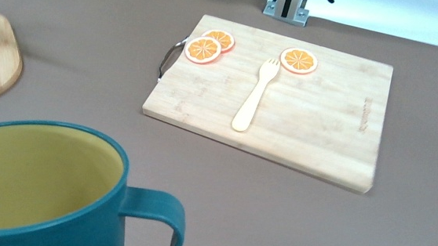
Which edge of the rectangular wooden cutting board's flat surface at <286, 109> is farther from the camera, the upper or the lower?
upper
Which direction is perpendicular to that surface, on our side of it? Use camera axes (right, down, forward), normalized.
[0.07, -0.61, -0.79]
